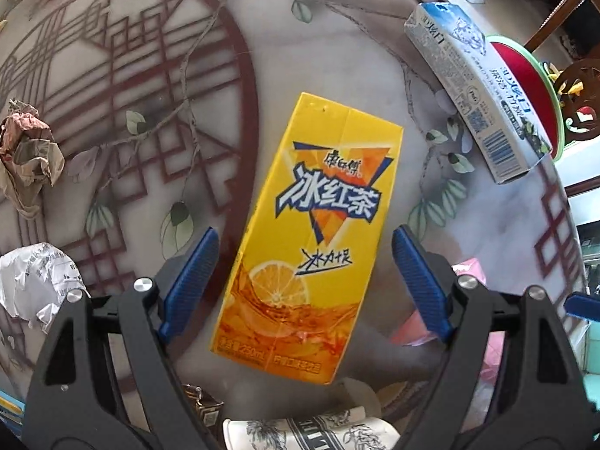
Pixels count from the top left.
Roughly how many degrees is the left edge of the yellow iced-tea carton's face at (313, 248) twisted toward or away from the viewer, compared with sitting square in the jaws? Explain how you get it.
Normal (right, down, forward): (0.07, -0.09, -0.99)
Line between the fingertips: (1.00, 0.01, -0.01)
Result: 5 degrees toward the viewer
